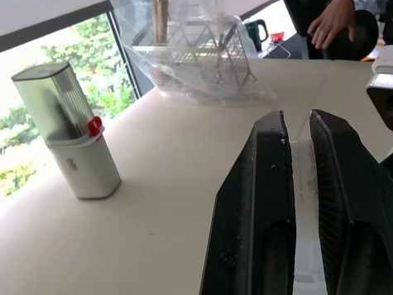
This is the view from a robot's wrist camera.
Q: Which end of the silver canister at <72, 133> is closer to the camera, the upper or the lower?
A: Upper
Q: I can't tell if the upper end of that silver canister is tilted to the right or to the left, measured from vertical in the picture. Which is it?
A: Left
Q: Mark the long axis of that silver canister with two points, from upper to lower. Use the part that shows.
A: <39, 64> and <105, 198>
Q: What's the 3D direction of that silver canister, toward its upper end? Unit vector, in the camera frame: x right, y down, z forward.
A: [-0.30, -0.85, -0.44]
